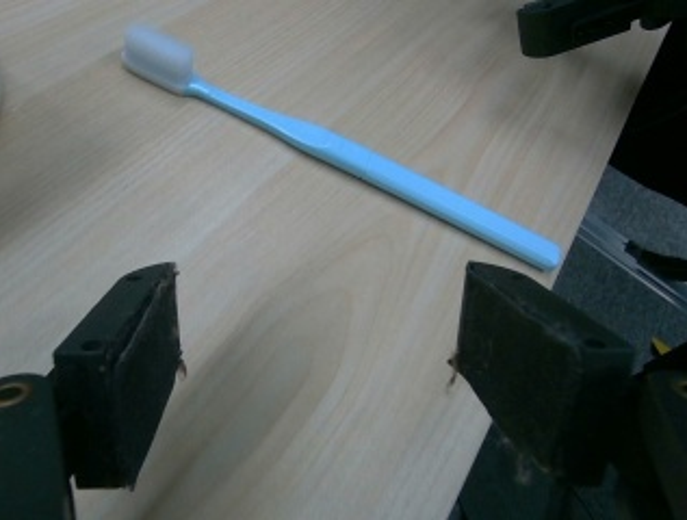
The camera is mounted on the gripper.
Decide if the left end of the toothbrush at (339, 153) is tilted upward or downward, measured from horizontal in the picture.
Up.

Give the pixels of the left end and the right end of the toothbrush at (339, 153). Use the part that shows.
(120, 47) and (559, 261)

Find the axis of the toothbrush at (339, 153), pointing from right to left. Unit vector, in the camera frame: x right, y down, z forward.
x=-0.89, y=-0.43, z=-0.13

